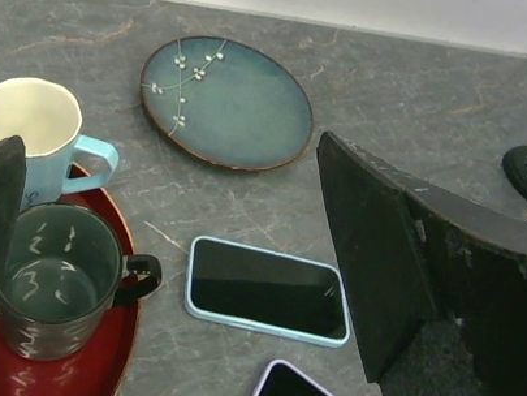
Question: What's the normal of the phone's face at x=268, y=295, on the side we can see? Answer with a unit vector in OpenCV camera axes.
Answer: [0.37, -0.53, -0.76]

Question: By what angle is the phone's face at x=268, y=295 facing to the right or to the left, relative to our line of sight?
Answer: 24° right

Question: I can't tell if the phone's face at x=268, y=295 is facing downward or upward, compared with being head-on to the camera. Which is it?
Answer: up

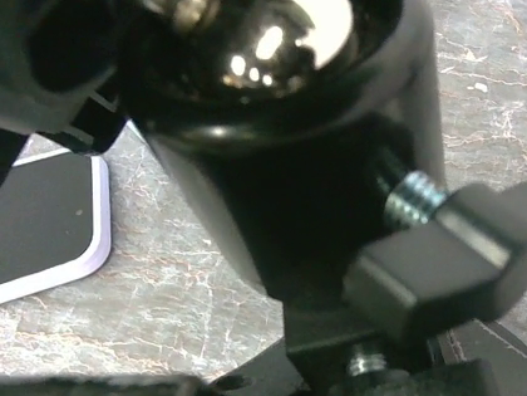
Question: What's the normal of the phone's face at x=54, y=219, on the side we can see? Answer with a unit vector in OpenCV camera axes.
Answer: [-0.29, -0.52, -0.80]

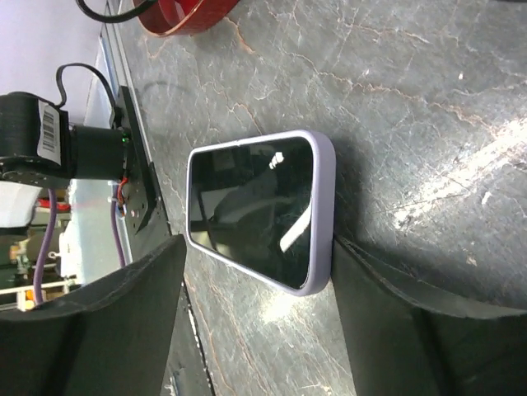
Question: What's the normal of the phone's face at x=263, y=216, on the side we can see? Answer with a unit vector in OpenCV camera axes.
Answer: [-0.82, -0.02, -0.57]

